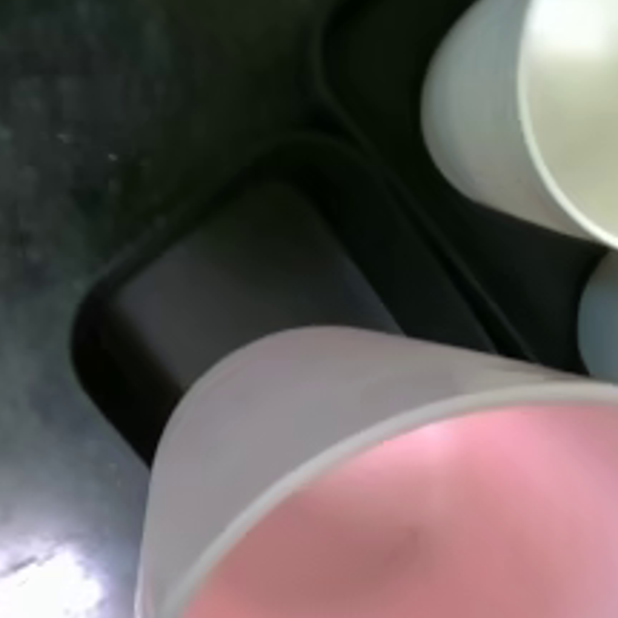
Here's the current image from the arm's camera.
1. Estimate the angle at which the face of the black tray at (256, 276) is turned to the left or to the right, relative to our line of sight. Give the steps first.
Normal (right, down, forward): (0.26, 0.05, -0.97)
Result: right by 12°
